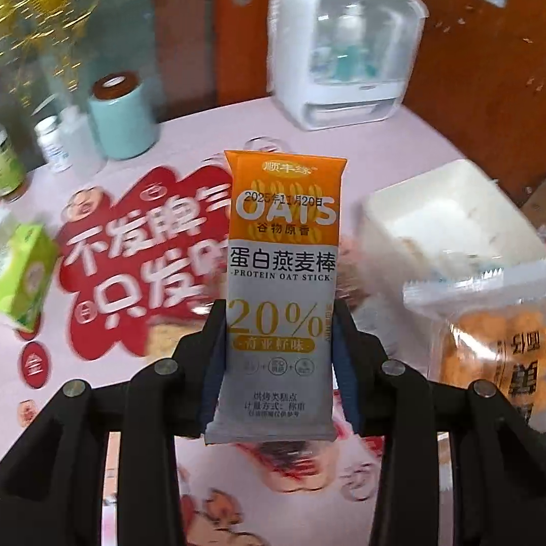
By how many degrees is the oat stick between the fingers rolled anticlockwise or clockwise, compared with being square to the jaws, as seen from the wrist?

4° clockwise

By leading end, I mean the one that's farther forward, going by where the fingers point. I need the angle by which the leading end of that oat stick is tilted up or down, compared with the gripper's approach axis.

62° up

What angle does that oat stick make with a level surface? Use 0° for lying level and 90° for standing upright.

25°

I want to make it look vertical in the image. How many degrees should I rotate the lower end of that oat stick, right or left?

turn it 4° right

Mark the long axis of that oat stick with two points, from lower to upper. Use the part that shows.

(268, 450) and (289, 153)

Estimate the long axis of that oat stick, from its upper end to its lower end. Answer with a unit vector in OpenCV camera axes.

(-0.07, 0.99, -0.08)

